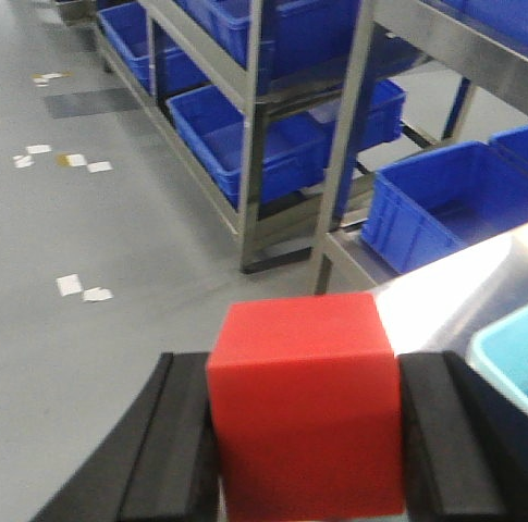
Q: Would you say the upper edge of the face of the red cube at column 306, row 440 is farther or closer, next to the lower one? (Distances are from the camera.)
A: Closer.
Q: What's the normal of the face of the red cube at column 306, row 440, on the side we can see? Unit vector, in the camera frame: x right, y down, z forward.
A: (-0.03, 0.44, -0.90)
